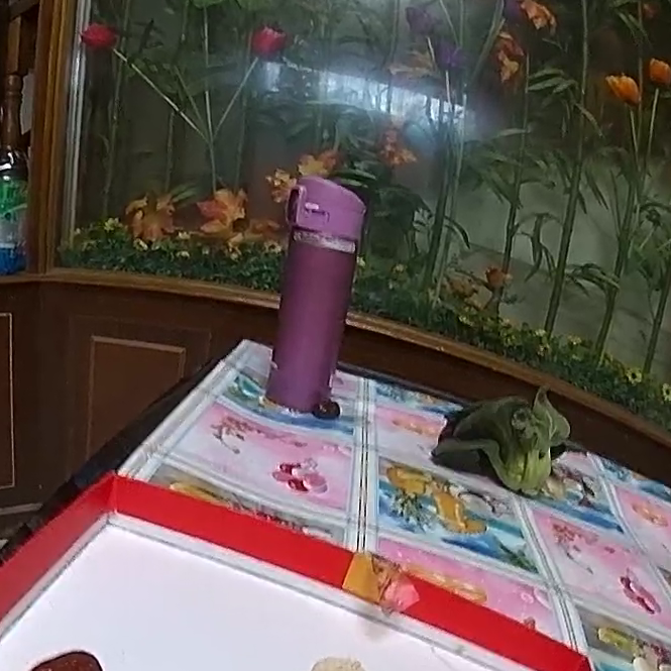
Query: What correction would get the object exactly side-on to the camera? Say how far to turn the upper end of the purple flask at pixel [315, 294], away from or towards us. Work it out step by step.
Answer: Ends: upper [328, 178]; lower [298, 412]
Axis, lower to upper (right, down, forward): (0.18, -0.97, -0.18)
Result: Turn it 7° away from us
